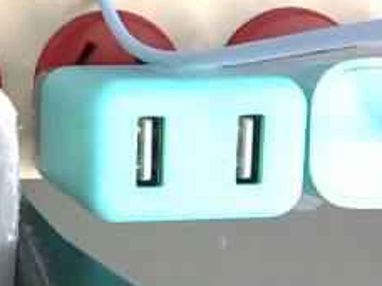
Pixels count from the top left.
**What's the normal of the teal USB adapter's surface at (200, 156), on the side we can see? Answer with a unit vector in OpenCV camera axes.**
(0.37, 0.16, -0.91)

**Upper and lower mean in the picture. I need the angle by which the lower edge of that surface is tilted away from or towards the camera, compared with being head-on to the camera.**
away by 11 degrees

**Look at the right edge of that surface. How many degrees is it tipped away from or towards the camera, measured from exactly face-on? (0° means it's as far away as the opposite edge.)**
away by 23 degrees

